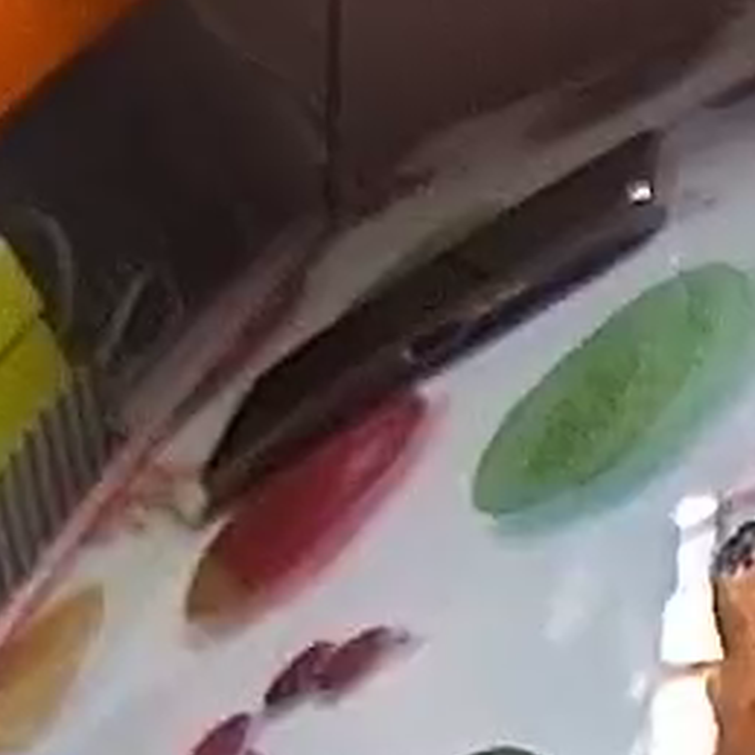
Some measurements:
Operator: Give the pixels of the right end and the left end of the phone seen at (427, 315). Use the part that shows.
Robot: (675, 167) and (190, 478)
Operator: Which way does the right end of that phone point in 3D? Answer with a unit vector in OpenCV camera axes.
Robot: [0.80, -0.47, -0.36]
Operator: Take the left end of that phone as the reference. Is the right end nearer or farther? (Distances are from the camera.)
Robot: nearer
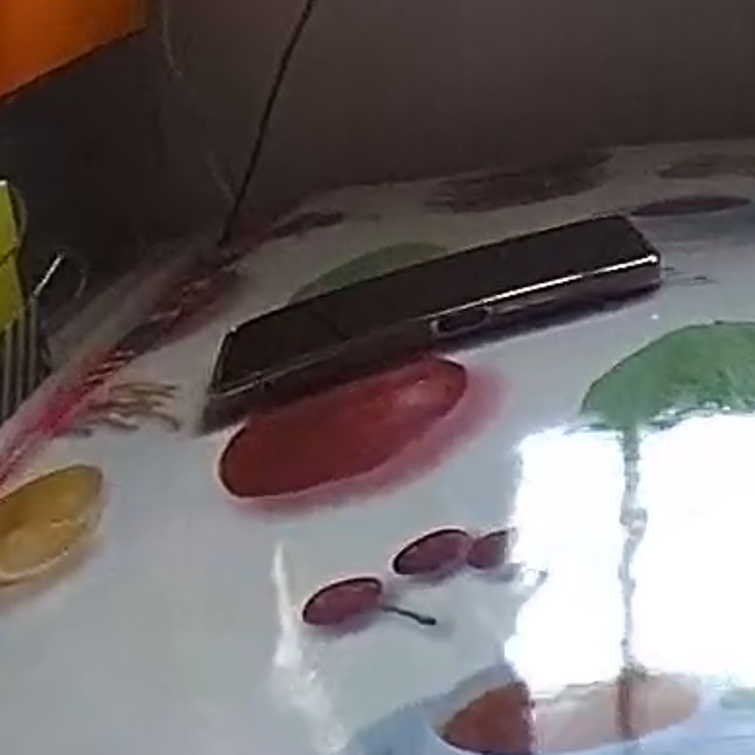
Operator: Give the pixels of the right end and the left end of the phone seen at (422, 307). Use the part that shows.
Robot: (657, 245) and (195, 389)
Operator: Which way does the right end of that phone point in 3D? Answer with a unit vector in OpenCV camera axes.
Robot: [0.96, -0.26, -0.04]
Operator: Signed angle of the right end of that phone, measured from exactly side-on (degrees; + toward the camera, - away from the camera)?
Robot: 0
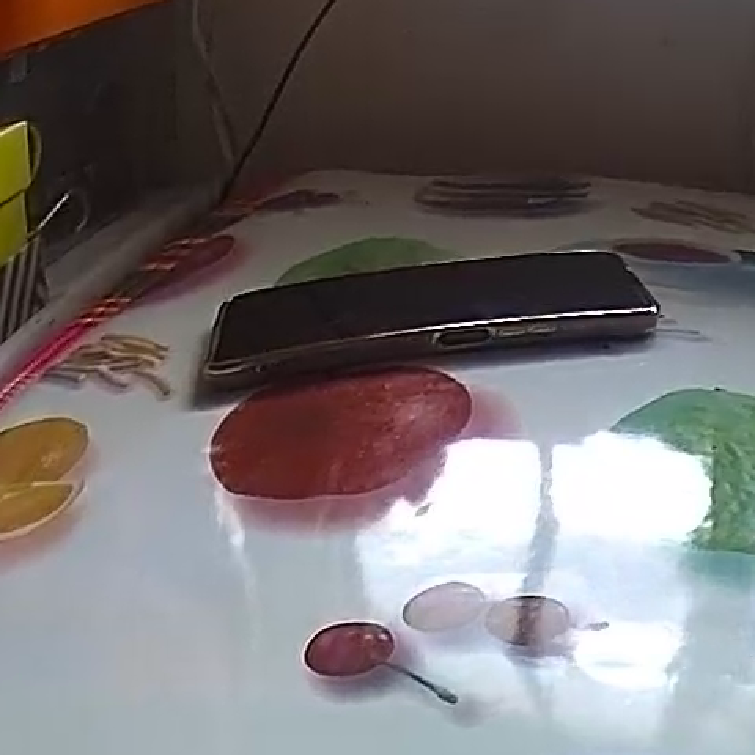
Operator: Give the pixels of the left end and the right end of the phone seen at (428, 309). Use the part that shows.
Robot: (199, 352) and (660, 290)
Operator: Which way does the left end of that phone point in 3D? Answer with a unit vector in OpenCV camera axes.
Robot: [-0.99, 0.12, -0.03]
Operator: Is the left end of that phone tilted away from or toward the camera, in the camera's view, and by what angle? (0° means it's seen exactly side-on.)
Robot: 5° toward the camera
